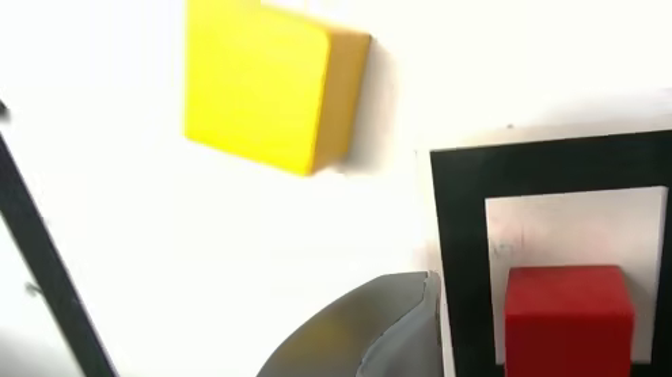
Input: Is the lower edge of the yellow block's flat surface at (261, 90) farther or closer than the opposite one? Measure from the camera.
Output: Farther.
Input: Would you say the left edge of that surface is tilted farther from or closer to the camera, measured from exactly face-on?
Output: Farther from the camera.
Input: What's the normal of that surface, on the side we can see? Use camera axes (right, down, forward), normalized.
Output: [-0.31, 0.27, -0.91]
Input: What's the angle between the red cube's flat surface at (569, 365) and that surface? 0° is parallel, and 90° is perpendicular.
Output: 2 degrees.
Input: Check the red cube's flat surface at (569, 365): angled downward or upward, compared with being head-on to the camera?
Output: Downward.
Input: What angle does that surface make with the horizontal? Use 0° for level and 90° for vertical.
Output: 1 degree.
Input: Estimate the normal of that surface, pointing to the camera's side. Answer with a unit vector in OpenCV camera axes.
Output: [-0.32, 0.23, -0.92]
